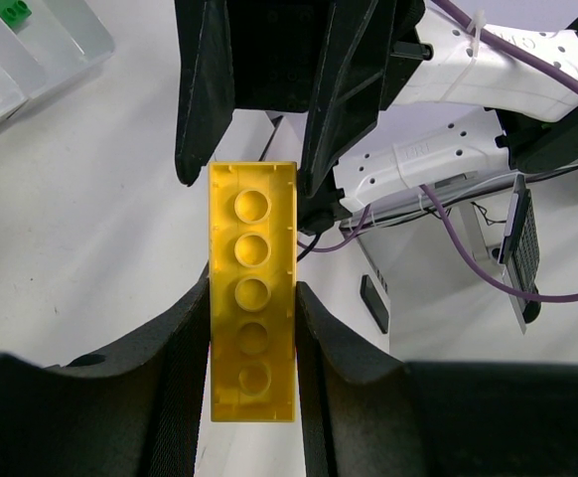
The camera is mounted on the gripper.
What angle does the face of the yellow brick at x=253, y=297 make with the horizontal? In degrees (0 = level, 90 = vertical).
61 degrees.
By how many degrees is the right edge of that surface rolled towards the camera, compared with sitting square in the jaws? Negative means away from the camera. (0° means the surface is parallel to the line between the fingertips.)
-1
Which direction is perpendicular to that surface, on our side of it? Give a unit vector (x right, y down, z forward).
(0.06, 0.04, -1.00)
